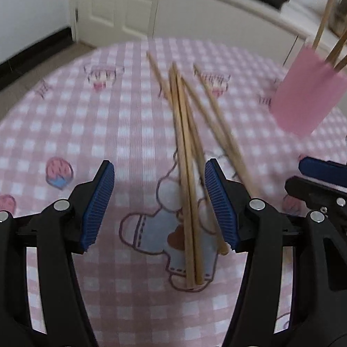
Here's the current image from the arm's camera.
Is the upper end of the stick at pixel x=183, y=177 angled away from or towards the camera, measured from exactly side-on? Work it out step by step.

Ends: upper x=171, y=64; lower x=192, y=288
Axis, lower to upper (right, down, forward): [-0.06, -0.89, 0.44]
Result: away

